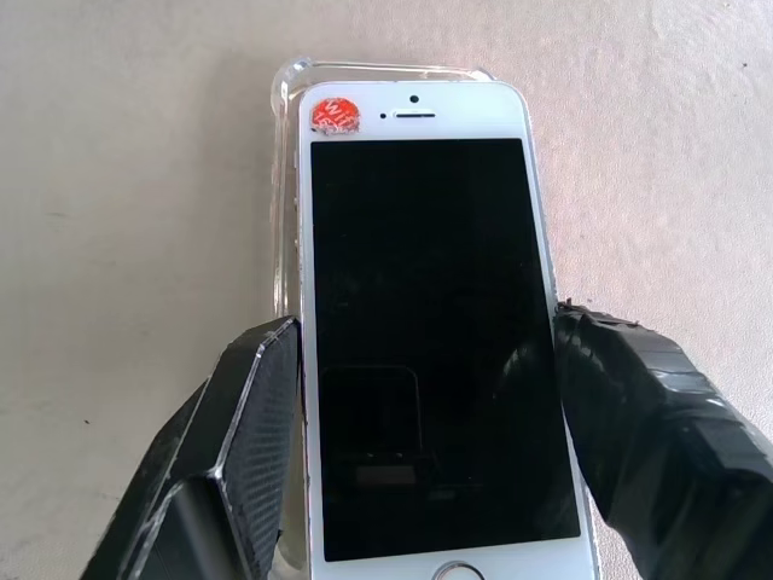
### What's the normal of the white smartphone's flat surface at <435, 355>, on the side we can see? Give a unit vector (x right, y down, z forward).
[0.07, -0.27, -0.96]

